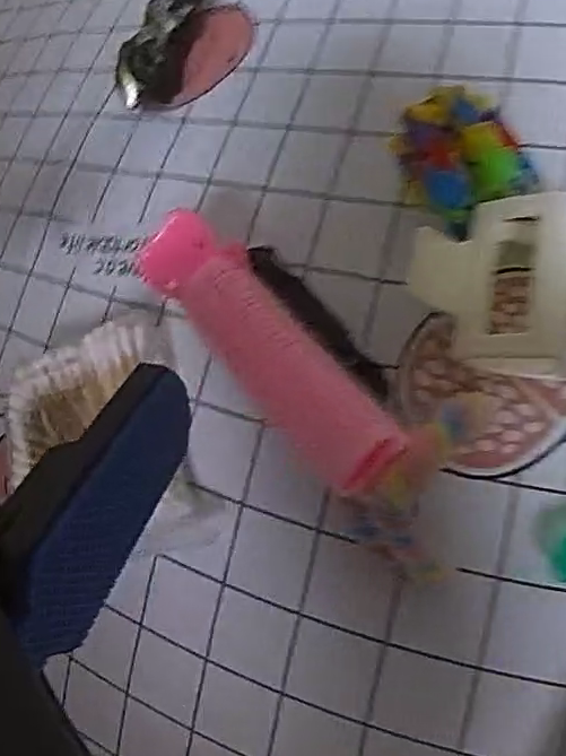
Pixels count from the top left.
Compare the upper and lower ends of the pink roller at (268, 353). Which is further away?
The upper end
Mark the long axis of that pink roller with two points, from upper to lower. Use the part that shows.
(161, 222) and (383, 477)
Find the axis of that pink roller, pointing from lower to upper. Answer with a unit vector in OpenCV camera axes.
x=-0.54, y=-0.62, z=0.57
